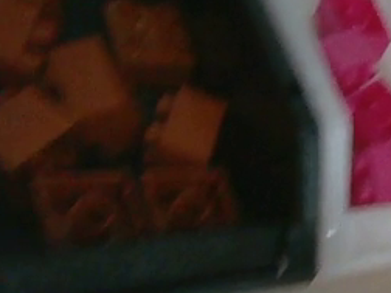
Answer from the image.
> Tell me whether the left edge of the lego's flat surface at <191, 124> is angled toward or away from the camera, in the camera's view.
Toward
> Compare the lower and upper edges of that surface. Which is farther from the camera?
Upper
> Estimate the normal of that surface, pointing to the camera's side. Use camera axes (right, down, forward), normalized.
(0.15, -0.58, -0.80)
